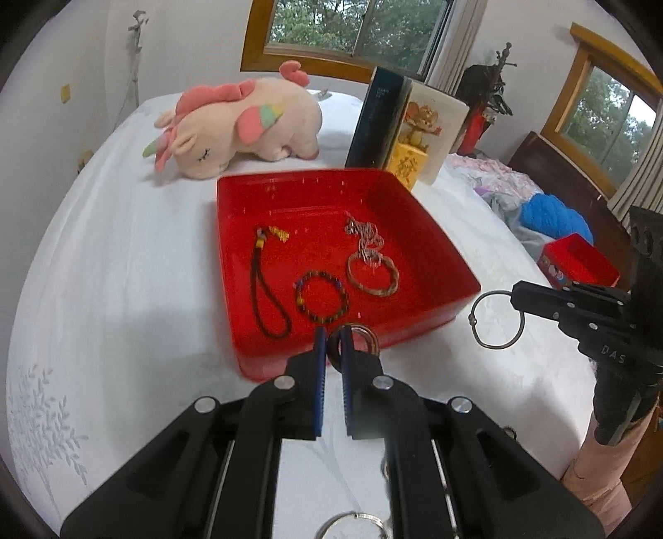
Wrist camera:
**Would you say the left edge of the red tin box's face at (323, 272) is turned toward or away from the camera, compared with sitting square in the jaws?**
Toward the camera.

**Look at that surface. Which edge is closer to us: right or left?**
The left edge.

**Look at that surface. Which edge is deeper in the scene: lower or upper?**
The upper edge.

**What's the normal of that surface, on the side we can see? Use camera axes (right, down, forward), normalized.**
[0.20, -0.62, -0.76]

